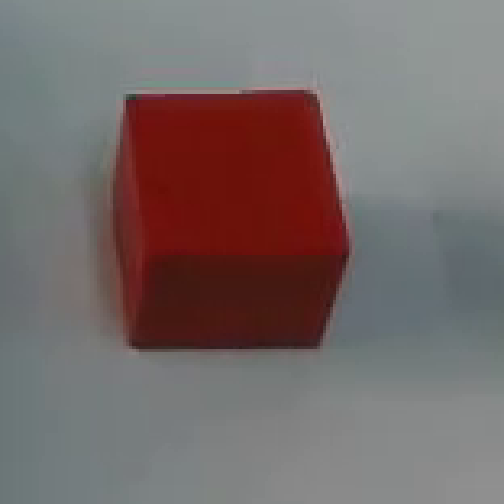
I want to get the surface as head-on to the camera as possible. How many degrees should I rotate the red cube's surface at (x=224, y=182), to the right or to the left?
Turn it 9 degrees to the left

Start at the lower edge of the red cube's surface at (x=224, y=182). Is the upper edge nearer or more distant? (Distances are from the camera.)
More distant

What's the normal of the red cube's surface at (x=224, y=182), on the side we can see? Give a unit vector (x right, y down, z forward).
x=0.14, y=-0.52, z=-0.84

